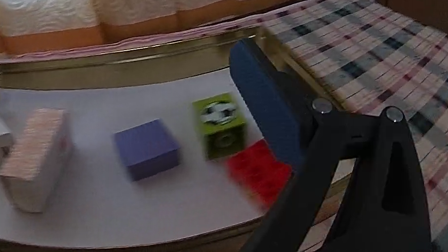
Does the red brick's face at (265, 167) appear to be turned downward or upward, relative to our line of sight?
up
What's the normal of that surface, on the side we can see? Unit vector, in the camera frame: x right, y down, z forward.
x=-0.11, y=-0.70, z=-0.71
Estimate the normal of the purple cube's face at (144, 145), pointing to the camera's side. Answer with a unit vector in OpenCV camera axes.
x=0.00, y=-0.70, z=-0.72
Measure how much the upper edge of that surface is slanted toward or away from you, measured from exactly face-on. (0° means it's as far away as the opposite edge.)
away by 42°
